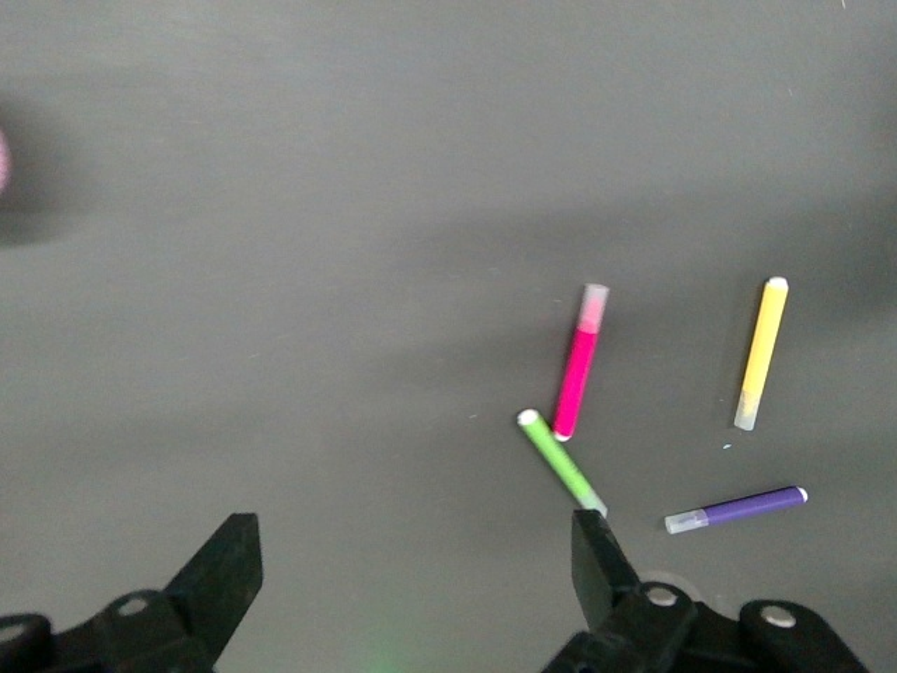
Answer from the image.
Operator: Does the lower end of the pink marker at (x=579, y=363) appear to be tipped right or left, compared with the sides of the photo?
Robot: left
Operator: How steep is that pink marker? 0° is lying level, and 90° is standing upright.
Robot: 2°
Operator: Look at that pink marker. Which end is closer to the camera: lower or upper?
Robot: the upper end
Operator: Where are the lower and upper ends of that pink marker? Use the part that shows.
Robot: (x=559, y=440) and (x=598, y=284)
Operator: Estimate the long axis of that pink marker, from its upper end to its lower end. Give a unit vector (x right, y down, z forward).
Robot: [-0.15, 0.94, 0.32]
